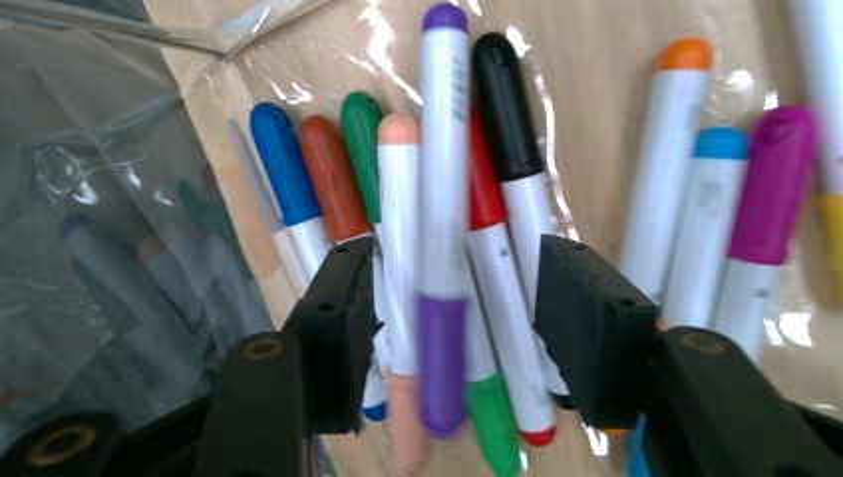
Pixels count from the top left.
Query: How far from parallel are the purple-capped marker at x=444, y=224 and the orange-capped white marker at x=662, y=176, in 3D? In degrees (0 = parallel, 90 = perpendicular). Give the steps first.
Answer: Ends: upper x=449, y=4; lower x=440, y=437
Axis, lower to upper (right, down, forward): (0.01, -0.99, -0.12)
Other ends: upper x=693, y=38; lower x=635, y=298
Other axis, lower to upper: (0.08, -0.96, -0.26)
Result: 9 deg
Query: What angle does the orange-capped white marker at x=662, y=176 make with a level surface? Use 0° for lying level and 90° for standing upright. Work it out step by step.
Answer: Ends: upper x=693, y=38; lower x=635, y=298
Axis, lower to upper (right, down, forward): (0.08, -0.96, -0.26)
Up: (-0.22, 0.23, -0.95)
Result: 1 deg
